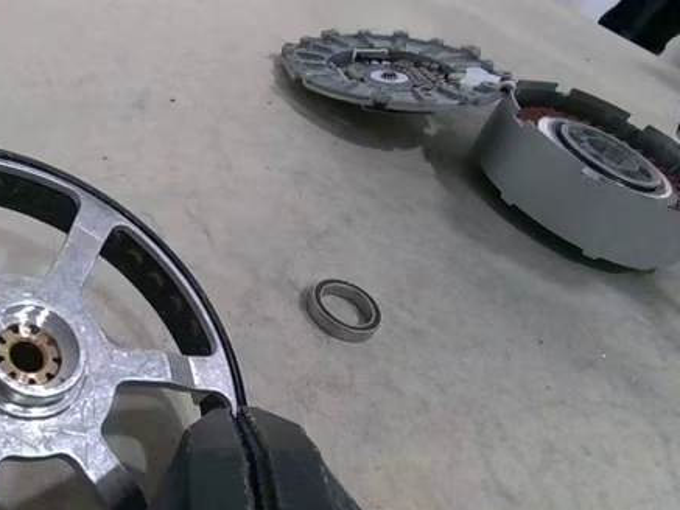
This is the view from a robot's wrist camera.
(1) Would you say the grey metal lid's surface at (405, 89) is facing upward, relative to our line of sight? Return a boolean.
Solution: True
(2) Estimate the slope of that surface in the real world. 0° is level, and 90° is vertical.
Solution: 14°.
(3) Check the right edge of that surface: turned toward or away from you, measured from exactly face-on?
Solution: Away.
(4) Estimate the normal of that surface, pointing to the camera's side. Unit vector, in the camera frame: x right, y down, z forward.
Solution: x=0.22, y=-0.77, z=-0.60
